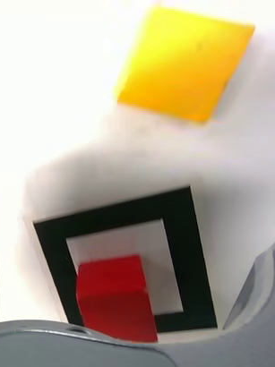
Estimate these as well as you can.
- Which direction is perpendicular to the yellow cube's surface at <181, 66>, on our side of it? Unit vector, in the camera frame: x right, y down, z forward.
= (0.11, 0.31, -0.94)
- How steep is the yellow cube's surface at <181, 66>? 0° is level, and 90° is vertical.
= 1 degree
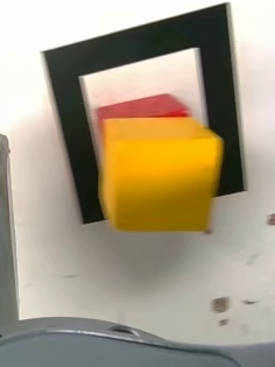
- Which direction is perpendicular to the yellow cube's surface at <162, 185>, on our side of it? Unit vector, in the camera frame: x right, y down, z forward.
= (0.12, 0.40, -0.91)
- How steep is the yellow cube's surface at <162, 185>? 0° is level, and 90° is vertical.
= 4 degrees
